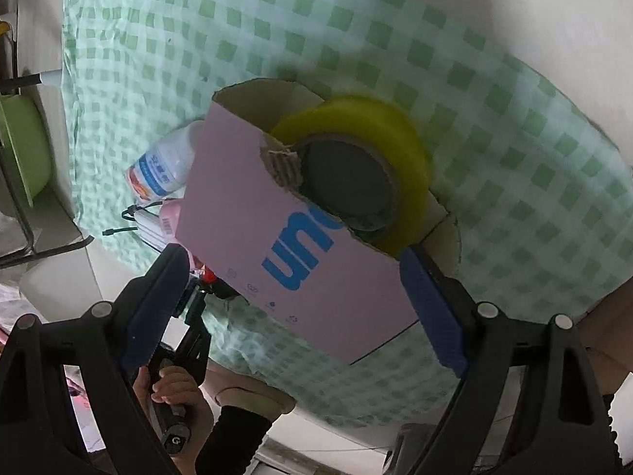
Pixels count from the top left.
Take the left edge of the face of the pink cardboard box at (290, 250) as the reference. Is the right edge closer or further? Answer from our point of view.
closer
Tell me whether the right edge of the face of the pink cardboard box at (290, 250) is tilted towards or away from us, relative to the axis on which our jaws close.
towards us
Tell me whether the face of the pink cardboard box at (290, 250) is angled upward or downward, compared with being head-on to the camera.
downward
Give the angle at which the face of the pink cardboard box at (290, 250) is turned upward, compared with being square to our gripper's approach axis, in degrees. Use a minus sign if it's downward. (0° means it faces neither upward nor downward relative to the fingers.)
-4
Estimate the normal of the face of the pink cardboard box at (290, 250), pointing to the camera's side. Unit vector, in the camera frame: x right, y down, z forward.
x=-0.37, y=0.48, z=-0.79
